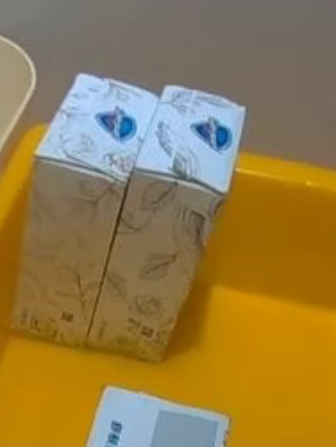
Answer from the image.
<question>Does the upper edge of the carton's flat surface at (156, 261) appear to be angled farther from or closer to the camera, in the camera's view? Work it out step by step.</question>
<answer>Normal (right, down, forward): [-0.14, 0.59, -0.80]
Result: closer to the camera</answer>
